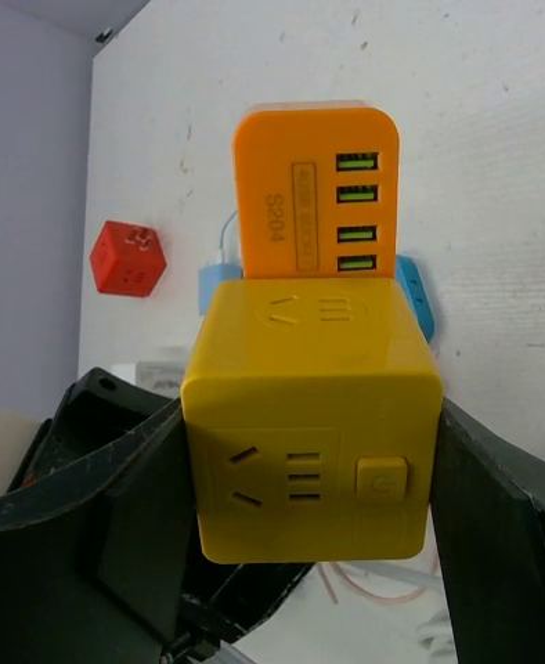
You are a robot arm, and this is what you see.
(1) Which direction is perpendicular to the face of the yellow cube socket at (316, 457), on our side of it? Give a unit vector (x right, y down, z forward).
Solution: (-0.06, 0.39, -0.92)
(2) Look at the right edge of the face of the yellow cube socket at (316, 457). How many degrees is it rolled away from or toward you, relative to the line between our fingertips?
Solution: away by 1°
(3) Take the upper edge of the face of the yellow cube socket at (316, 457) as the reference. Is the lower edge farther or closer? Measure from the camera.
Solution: farther
